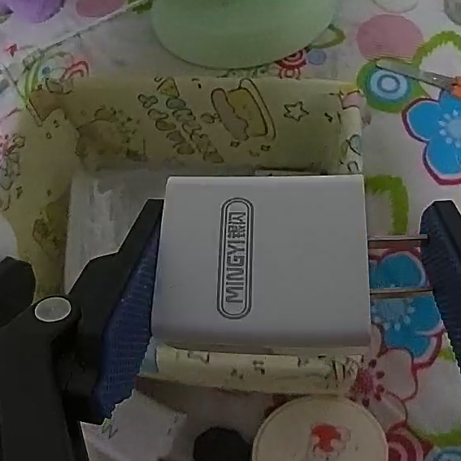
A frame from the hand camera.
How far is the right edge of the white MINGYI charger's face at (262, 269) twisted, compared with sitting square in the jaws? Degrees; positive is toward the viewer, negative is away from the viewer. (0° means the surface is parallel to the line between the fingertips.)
5
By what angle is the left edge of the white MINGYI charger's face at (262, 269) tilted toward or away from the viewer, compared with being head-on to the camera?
away by 9 degrees
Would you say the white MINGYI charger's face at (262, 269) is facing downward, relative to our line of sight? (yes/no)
no
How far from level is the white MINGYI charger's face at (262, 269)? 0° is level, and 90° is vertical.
4 degrees
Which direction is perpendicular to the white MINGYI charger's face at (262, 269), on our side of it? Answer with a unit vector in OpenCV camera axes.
[-0.20, -0.33, -0.92]
